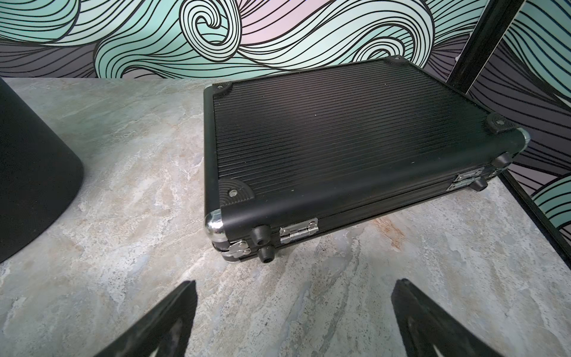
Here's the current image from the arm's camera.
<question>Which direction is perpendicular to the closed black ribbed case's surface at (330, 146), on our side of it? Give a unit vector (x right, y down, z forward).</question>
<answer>x=-0.01, y=-0.64, z=-0.77</answer>
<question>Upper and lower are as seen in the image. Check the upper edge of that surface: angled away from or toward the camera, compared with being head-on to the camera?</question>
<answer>away from the camera</answer>
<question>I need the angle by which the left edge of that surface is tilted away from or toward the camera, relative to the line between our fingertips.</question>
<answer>0°</answer>
